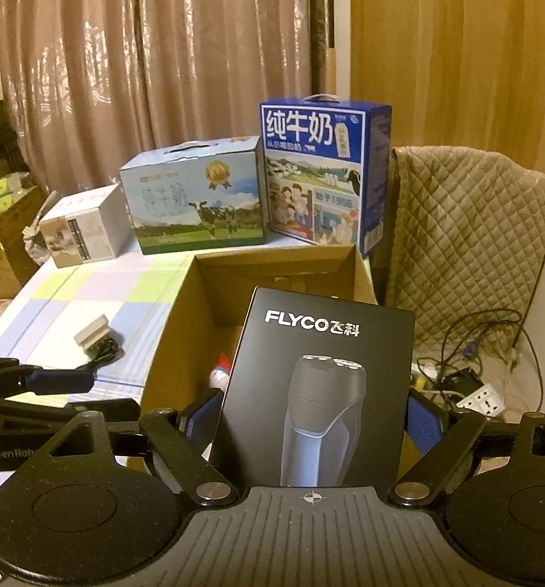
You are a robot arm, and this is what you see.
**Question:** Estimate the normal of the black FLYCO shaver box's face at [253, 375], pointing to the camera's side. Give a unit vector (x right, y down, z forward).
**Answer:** (-0.09, -0.48, -0.87)

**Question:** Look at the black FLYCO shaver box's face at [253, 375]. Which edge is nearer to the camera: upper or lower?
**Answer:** The lower edge.

